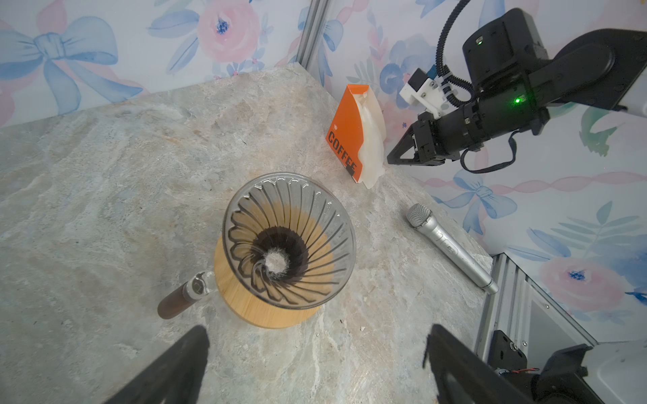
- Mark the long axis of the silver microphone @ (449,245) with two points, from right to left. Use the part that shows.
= (496,292) and (410,208)
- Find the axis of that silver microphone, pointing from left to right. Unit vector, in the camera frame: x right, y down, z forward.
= x=0.74, y=0.67, z=0.02
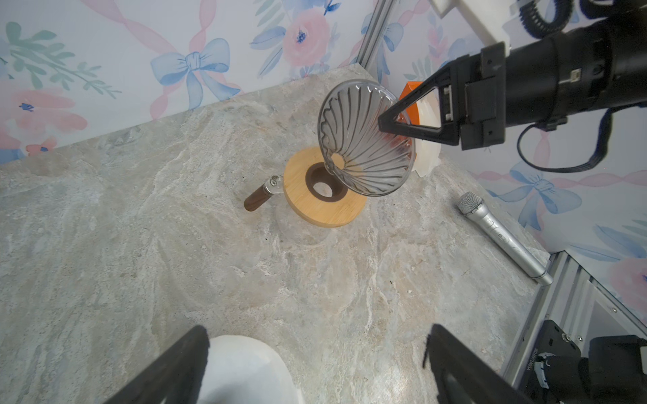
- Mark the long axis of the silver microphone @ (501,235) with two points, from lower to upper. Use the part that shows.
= (550,284) and (461,195)
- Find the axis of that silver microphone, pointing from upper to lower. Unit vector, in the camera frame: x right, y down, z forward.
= x=0.69, y=0.71, z=-0.12
